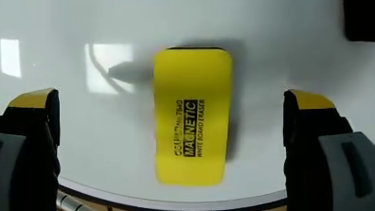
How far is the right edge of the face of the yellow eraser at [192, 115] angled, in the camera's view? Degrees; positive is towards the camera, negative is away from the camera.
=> 3
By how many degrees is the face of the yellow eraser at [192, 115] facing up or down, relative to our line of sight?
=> down by 23°
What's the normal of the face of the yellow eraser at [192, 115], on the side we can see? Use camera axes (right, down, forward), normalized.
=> [-0.08, 0.34, -0.94]
